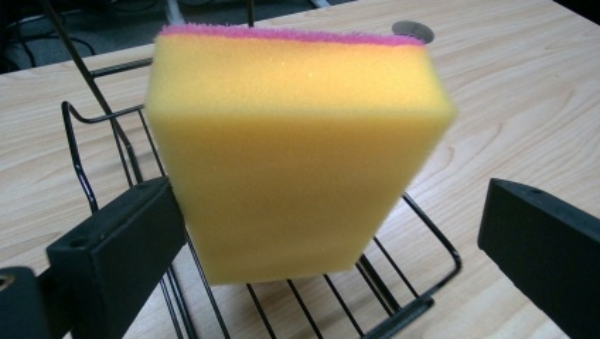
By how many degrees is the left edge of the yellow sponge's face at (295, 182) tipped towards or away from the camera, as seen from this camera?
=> towards by 8°
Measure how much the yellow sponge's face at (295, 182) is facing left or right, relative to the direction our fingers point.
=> right by 6°
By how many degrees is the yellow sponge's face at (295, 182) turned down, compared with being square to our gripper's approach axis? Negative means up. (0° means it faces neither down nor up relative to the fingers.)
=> 35
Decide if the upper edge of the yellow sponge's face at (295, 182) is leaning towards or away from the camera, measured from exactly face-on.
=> towards
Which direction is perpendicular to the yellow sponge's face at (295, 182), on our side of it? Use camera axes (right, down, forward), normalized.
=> [0.09, 0.79, -0.61]
